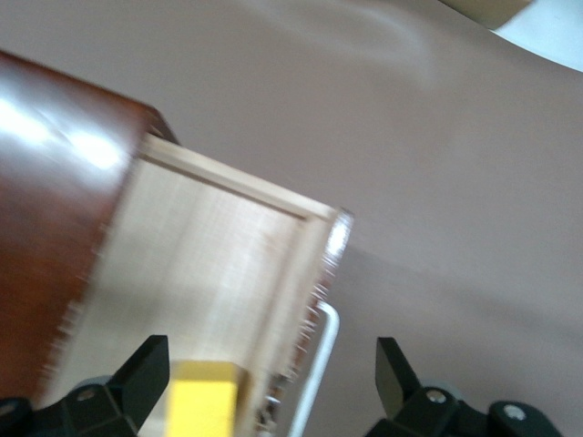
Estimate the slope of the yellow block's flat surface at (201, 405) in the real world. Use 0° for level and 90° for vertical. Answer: 5 deg
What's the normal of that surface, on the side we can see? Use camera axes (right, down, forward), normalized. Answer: x=0.05, y=-0.03, z=-1.00
